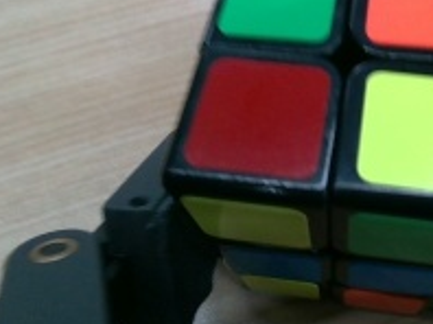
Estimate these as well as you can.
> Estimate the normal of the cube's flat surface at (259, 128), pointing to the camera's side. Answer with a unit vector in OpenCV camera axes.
[-0.25, -0.43, -0.87]
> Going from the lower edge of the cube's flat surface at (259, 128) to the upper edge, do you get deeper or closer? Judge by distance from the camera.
deeper
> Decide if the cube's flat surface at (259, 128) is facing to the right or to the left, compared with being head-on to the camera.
left
